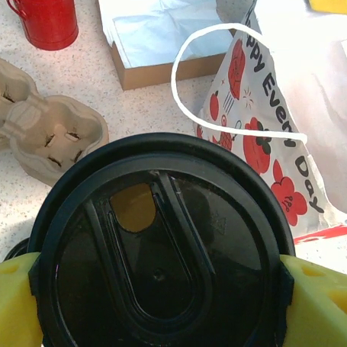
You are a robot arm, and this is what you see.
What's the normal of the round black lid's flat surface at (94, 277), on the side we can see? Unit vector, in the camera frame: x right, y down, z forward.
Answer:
[0.07, -0.03, -1.00]
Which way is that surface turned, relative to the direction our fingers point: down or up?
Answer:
up
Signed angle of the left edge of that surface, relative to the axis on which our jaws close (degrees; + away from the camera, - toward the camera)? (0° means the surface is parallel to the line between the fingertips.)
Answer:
-2
